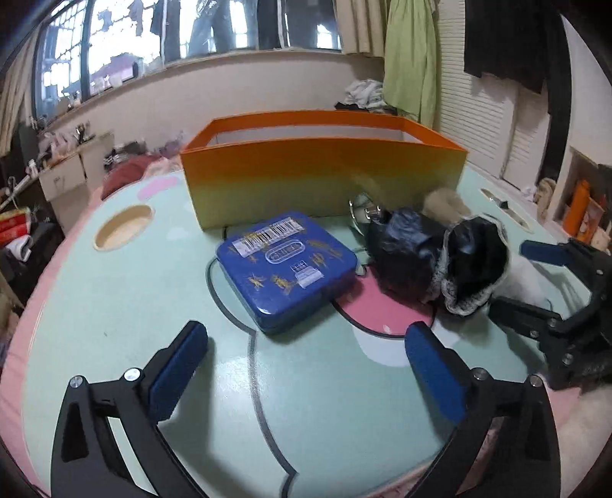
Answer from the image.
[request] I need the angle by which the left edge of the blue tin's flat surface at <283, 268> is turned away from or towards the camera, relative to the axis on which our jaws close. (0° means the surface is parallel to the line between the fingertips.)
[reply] away by 1°
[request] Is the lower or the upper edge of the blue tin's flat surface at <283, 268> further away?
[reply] upper
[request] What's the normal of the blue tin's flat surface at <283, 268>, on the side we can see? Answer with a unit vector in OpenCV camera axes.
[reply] [0.01, -0.71, -0.71]
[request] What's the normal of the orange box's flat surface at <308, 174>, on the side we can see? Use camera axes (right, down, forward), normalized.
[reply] [0.22, 0.73, -0.64]
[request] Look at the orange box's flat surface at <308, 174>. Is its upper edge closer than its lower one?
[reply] yes
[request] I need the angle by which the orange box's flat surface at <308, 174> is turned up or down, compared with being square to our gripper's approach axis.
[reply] down by 35°
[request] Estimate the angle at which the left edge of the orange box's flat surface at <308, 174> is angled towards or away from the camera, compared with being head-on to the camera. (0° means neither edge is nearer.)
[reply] towards by 15°
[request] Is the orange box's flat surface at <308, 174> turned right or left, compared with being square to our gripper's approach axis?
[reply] right
